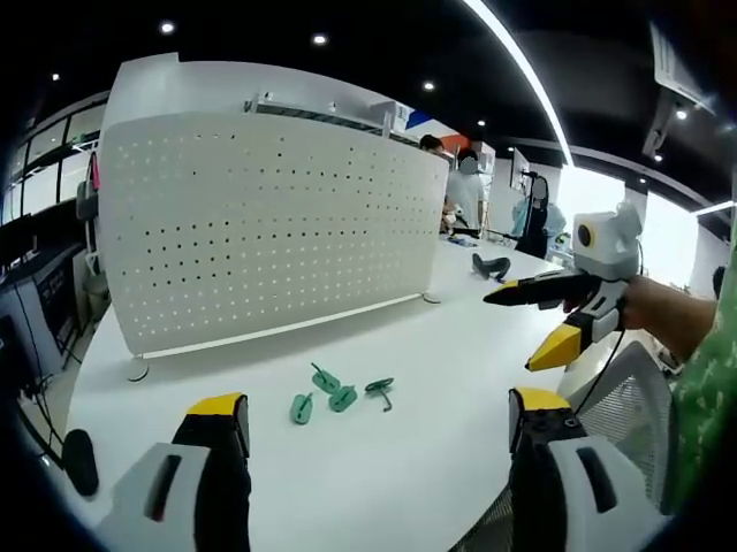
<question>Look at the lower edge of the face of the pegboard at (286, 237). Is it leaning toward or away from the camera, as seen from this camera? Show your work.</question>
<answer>Normal (right, down, forward): (0.60, 0.33, -0.72)
Result: away</answer>
